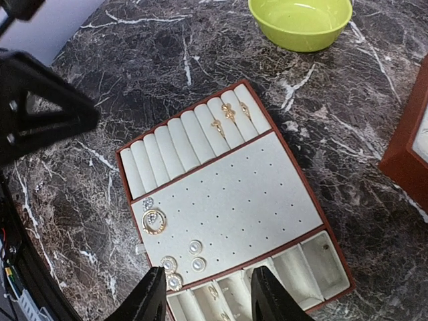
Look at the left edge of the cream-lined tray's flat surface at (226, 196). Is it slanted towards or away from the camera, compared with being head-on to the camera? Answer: away
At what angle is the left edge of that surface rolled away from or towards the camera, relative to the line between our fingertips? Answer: 15° away
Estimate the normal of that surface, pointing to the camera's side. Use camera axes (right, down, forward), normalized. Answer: [-0.25, -0.28, -0.93]
